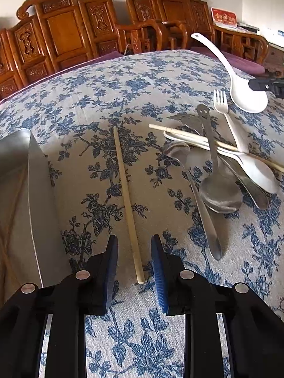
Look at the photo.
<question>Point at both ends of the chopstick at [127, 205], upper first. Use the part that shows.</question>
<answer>[114, 126] and [141, 283]</answer>
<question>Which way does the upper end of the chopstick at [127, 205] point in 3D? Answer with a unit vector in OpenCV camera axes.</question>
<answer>(-0.19, -0.81, 0.56)</answer>
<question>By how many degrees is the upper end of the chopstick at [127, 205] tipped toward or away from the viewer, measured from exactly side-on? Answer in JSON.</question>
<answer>{"direction": "away", "degrees": 37}</answer>
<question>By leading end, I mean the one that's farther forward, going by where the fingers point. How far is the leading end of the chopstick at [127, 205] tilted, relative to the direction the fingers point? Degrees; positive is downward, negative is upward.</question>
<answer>-41</answer>
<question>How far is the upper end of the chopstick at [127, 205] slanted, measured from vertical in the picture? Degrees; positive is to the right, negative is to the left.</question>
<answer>-10</answer>
